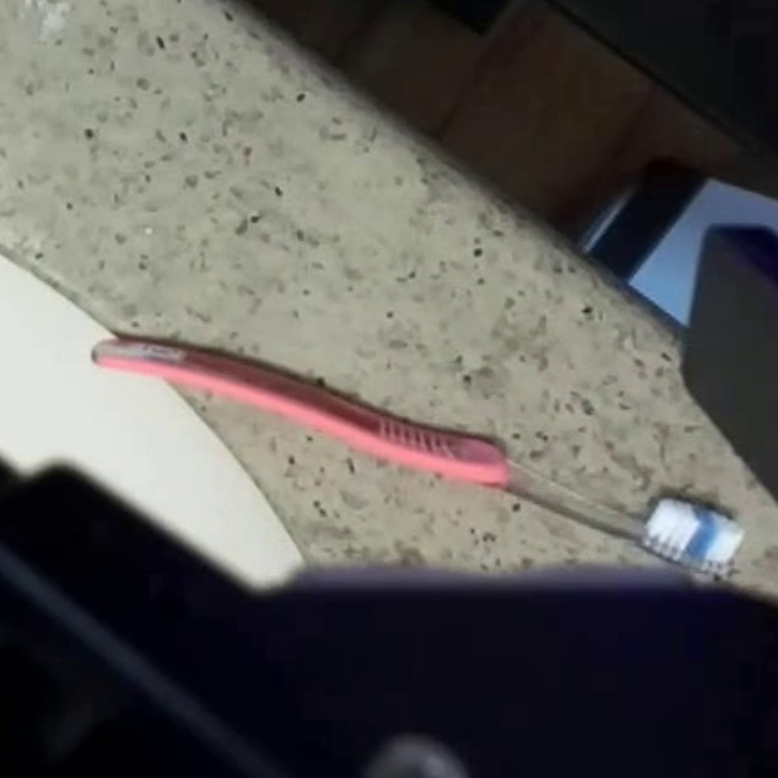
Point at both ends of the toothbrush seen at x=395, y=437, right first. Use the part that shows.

x=735, y=562 and x=99, y=329

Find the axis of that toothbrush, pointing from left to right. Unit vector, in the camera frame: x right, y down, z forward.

x=0.87, y=0.31, z=0.38

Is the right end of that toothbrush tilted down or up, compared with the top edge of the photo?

Down.

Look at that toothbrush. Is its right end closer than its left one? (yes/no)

No.

